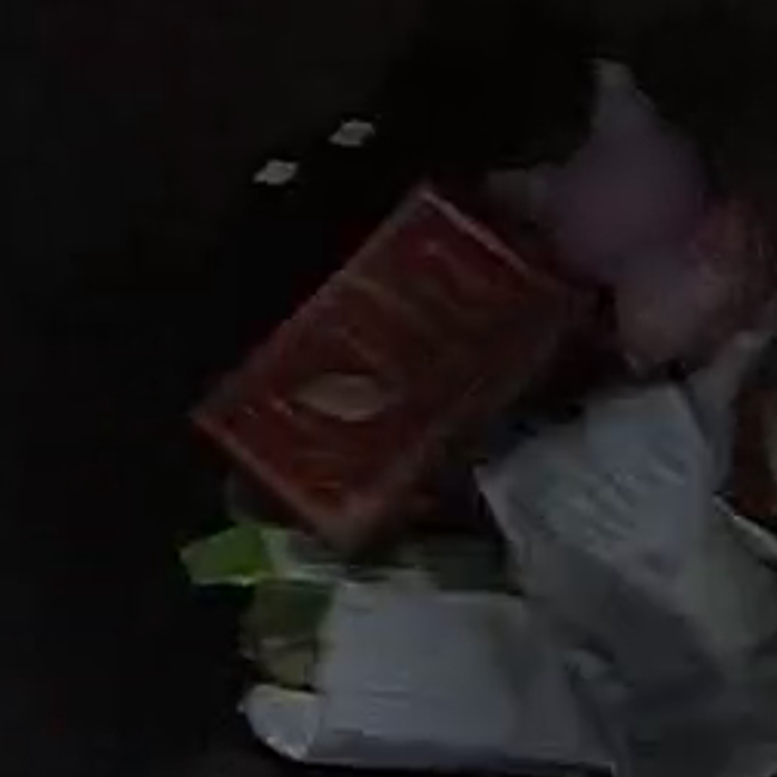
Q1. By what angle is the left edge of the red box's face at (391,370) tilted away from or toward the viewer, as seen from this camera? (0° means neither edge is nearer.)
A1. away by 12°

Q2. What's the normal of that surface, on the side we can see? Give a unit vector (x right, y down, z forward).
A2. [-0.21, -0.04, -0.98]

